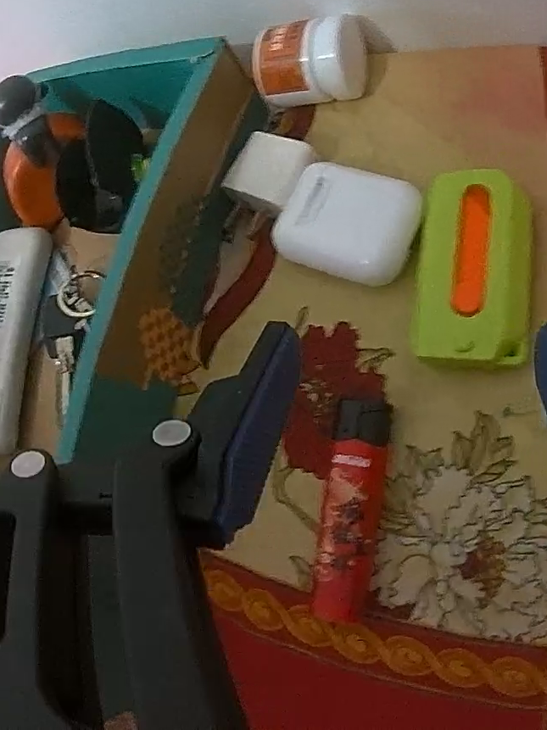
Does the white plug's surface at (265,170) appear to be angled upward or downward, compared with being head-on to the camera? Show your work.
Normal (right, down, forward): (-0.46, -0.19, -0.87)
Result: Upward.

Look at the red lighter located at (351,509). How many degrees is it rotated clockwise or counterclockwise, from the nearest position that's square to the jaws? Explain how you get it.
Ends: upper (366,392); lower (337,623)
Axis, lower to upper (right, down, forward): (0.19, -0.98, 0.11)
Fingers: (0.24, -0.55, 0.80)
Result: Clockwise by 8 deg.

